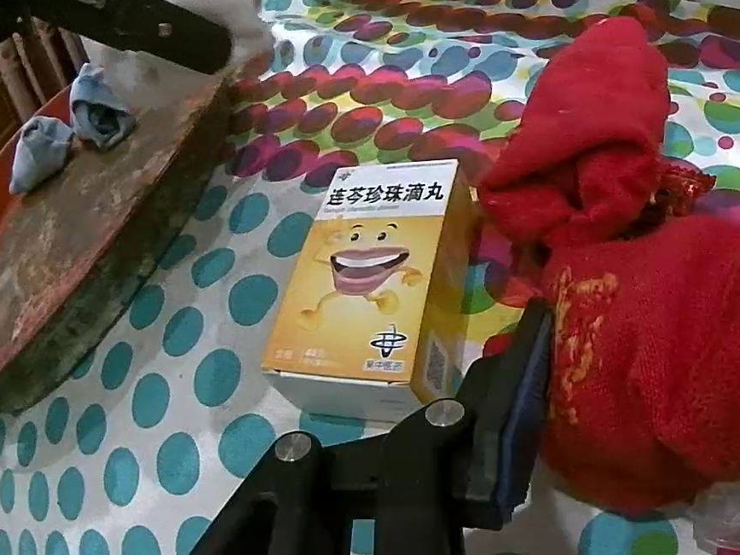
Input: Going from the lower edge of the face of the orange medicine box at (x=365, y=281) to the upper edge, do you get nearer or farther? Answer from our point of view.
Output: Farther
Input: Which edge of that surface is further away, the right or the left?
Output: Left
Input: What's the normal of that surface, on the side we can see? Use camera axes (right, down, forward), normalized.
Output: [-0.38, -0.58, -0.72]
